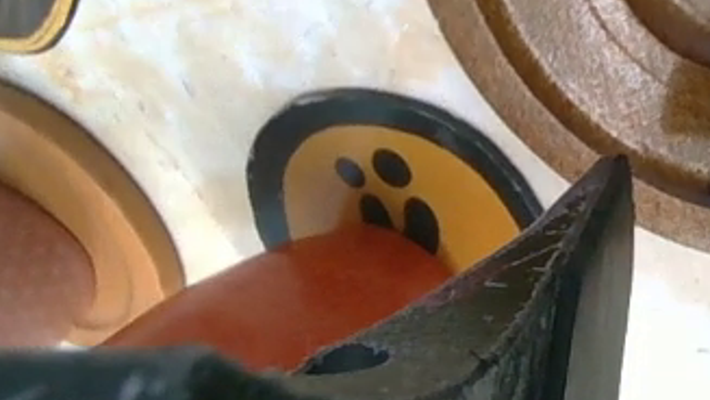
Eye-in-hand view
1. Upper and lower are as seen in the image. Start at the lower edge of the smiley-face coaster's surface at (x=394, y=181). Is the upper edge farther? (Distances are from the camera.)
no
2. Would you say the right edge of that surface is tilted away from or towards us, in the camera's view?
towards
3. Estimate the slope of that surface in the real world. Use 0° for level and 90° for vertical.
0°
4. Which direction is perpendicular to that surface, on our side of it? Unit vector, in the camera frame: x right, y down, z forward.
(-0.60, 0.57, -0.57)
